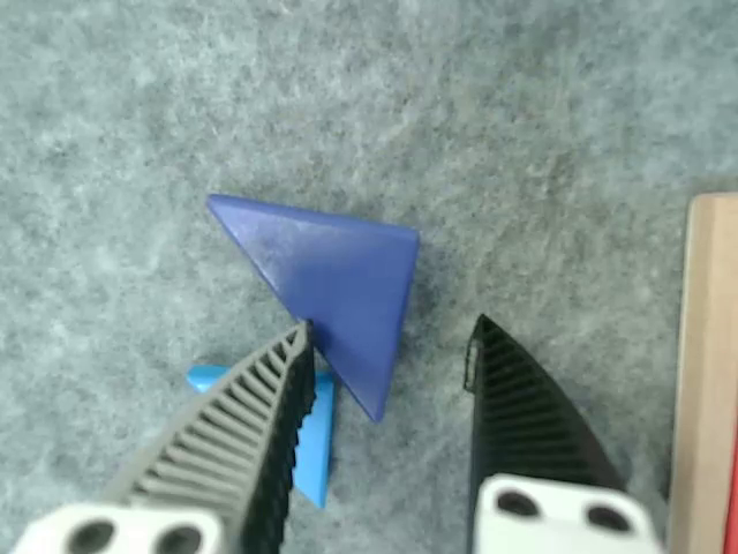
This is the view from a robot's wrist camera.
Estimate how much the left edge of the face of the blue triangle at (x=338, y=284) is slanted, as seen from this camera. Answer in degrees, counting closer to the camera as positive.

-4

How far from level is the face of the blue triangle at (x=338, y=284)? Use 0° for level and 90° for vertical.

3 degrees

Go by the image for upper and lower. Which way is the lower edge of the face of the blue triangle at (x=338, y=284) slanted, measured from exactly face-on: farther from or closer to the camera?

farther

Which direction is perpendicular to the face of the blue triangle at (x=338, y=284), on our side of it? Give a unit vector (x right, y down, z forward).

(-0.01, 0.20, -0.98)

